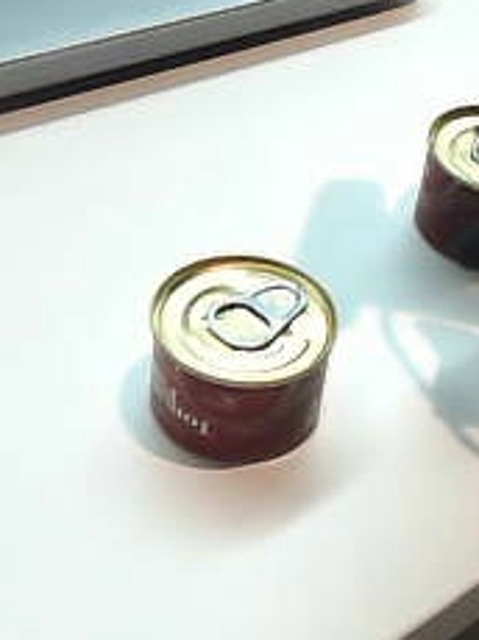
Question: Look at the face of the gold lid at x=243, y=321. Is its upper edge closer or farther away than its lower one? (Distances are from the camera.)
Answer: farther away

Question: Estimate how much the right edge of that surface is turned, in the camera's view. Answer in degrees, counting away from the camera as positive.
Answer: 7

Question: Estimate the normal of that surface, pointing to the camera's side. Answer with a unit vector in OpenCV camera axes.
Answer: x=0.08, y=-0.68, z=-0.73

